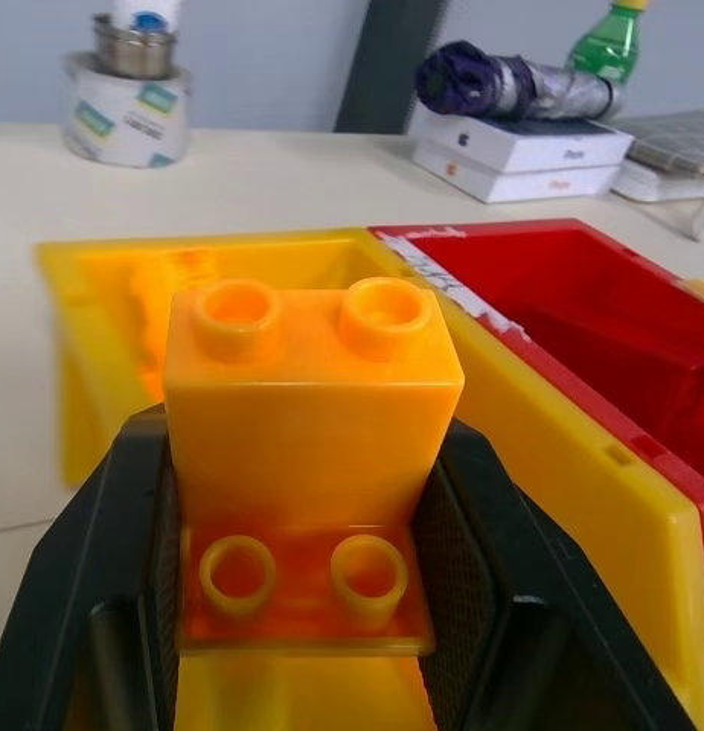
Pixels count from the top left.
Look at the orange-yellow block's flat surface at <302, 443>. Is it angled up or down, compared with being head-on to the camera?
down
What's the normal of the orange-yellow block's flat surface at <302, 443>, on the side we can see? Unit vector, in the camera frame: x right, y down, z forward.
x=0.14, y=0.55, z=-0.82
